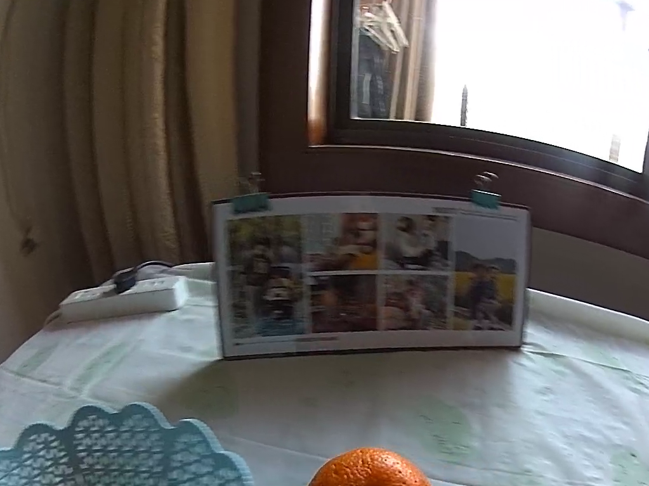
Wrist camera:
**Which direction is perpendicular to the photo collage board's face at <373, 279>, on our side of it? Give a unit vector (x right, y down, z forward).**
x=0.03, y=-0.04, z=-1.00

